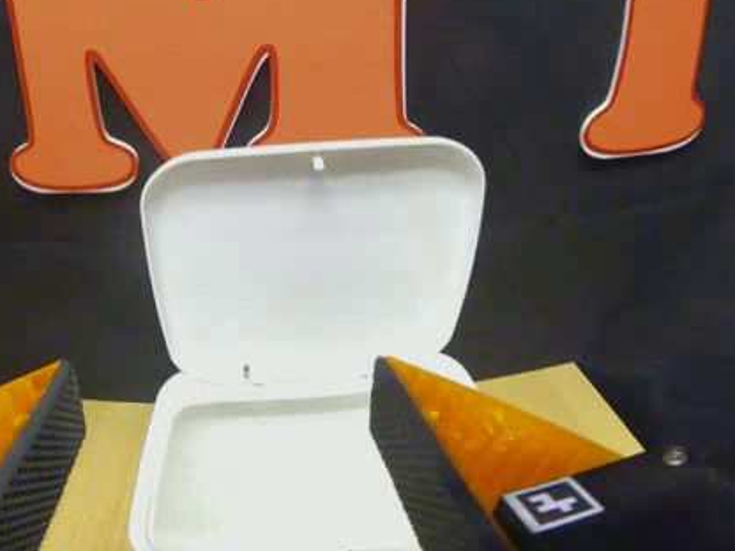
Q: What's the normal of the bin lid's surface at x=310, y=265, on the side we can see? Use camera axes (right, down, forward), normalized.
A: x=0.16, y=0.55, z=-0.82
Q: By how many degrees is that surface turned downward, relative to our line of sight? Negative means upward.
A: 32
